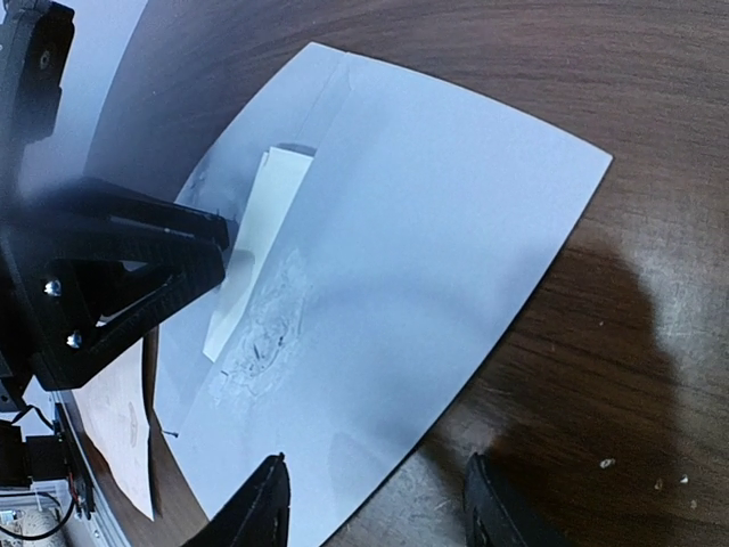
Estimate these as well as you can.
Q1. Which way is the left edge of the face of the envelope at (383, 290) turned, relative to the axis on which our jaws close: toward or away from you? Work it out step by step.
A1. Normal (right, down, forward): [-0.58, -0.12, -0.81]
Line between the fingertips: [1.00, -0.02, -0.03]
Result: away

